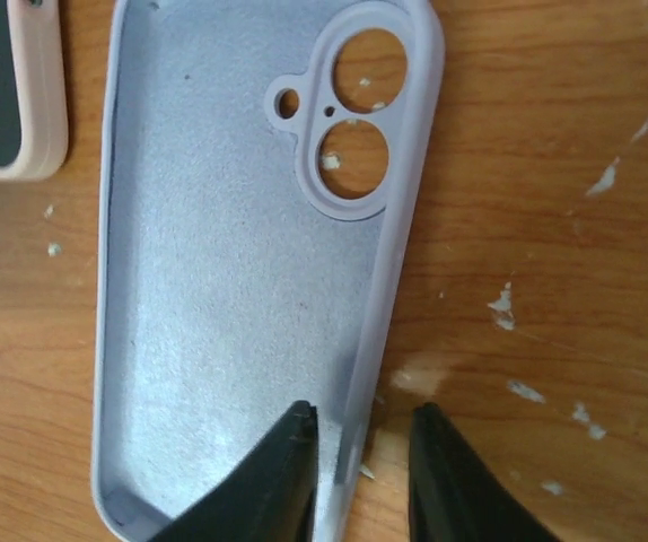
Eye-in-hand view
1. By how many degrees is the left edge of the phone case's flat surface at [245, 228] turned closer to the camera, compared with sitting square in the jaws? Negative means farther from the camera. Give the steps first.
Normal (right, down, forward): x=-0.45, y=0.15, z=-0.88
Line between the fingertips: x=0.99, y=-0.01, z=-0.10
Result: -21
